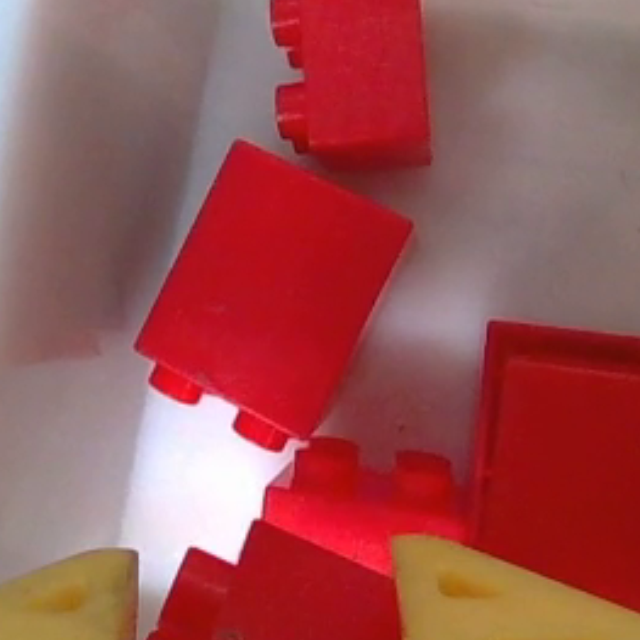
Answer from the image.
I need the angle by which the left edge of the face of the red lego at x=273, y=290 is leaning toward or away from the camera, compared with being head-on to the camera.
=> 8 degrees away from the camera.
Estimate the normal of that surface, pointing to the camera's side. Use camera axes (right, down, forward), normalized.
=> (-0.10, 0.03, -0.99)
